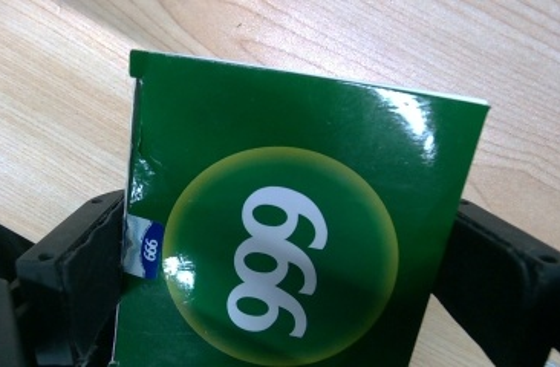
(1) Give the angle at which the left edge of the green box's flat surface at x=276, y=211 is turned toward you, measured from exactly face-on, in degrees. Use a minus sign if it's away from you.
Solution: 0
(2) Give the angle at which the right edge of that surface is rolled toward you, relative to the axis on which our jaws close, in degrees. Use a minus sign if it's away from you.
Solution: 6
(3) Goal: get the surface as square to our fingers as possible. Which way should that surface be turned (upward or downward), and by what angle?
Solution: turn it down by 6 degrees
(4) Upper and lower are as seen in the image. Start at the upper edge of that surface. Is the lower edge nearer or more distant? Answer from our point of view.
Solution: more distant
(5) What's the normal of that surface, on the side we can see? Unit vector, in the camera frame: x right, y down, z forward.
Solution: x=0.02, y=0.19, z=-0.98
